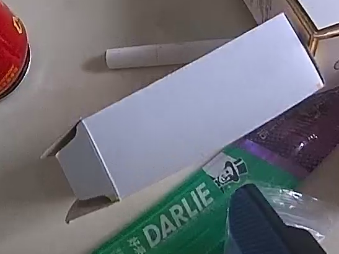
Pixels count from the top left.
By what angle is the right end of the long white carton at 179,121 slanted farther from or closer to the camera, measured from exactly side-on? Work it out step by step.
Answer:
Ends: right 304,46; left 50,190
Axis, left to right (right, down, forward): x=0.88, y=-0.48, z=0.02
Result: farther by 4 degrees
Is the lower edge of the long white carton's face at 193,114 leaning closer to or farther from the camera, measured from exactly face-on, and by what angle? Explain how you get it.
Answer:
Normal (right, down, forward): x=0.02, y=-0.06, z=-1.00
Result: closer by 5 degrees
